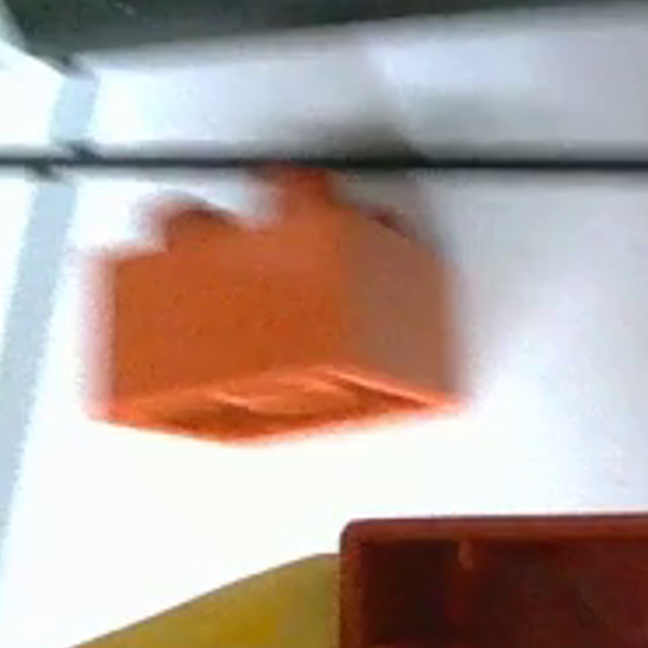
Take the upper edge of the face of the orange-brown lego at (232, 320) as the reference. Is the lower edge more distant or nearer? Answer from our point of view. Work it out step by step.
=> Normal (right, down, forward): [-0.48, -0.20, -0.85]
Result: Nearer
